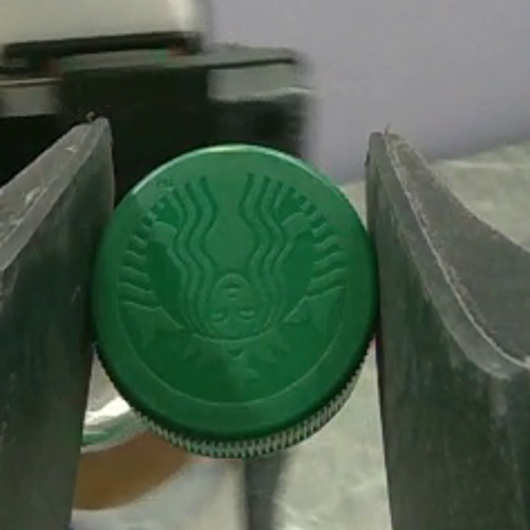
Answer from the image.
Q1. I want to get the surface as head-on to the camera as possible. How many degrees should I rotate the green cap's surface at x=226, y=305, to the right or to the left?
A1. Turn it 5 degrees to the right.

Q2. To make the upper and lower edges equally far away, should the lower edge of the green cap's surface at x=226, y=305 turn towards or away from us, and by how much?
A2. Turn it 11 degrees away from us.

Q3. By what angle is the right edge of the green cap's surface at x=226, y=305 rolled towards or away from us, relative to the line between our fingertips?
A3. 2 degrees towards us.

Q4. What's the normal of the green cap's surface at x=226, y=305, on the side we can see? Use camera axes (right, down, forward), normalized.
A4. [-0.05, -0.23, -0.97]

